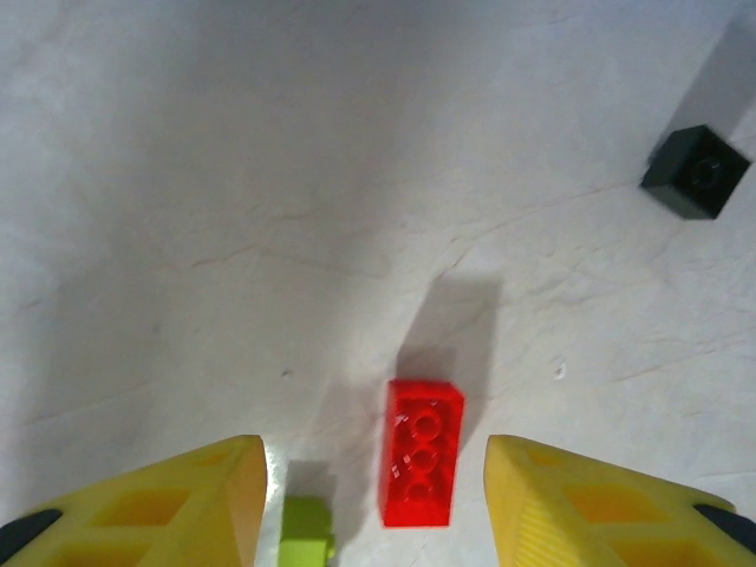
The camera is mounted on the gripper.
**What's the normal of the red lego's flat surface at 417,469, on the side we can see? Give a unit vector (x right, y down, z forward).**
x=0.18, y=0.09, z=-0.98

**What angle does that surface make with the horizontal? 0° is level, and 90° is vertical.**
3 deg

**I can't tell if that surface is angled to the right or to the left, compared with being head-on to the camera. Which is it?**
To the right

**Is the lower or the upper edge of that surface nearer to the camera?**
The upper edge

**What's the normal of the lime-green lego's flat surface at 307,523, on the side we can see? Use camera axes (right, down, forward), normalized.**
x=0.12, y=-0.99, z=-0.11

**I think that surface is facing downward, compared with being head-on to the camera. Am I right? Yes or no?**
No

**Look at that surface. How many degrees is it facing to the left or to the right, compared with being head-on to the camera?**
7 deg to the right

